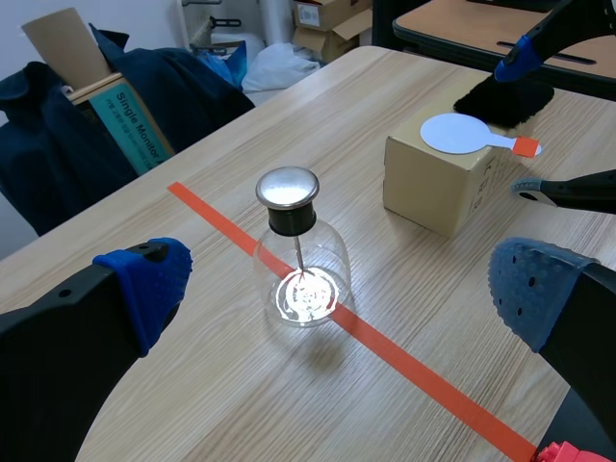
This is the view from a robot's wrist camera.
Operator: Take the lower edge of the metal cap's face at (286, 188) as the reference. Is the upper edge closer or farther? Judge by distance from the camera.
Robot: farther
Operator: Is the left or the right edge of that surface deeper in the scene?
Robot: the left edge
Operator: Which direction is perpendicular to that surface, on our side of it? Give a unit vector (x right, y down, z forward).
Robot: (-0.10, -0.66, -0.74)
